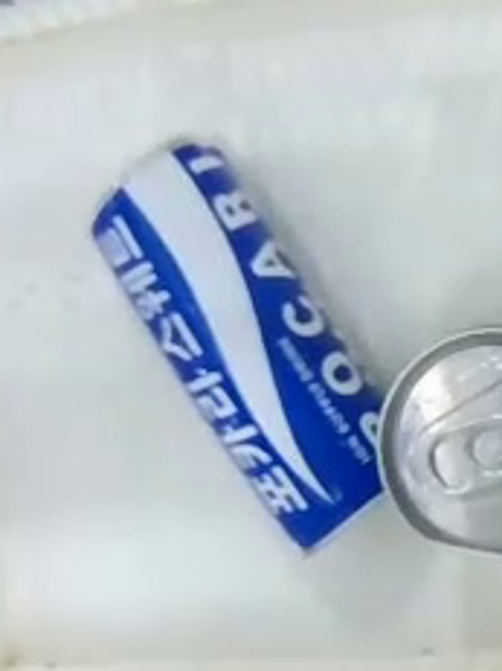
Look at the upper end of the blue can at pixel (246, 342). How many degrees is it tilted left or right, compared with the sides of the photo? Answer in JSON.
{"direction": "left", "degrees": 31}
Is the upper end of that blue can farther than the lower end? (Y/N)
Y
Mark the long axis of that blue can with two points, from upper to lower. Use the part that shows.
(143, 163) and (359, 516)
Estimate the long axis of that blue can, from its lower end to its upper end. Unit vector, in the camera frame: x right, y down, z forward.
[-0.54, -0.83, 0.17]
